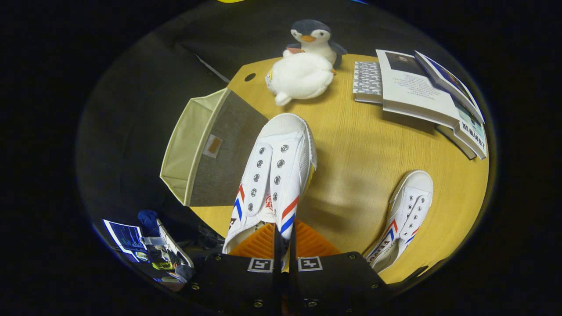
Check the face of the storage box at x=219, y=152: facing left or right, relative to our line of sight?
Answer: right
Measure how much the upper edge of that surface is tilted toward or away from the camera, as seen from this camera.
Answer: toward by 14 degrees
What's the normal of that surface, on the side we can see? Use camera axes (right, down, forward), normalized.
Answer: [0.88, 0.22, -0.42]
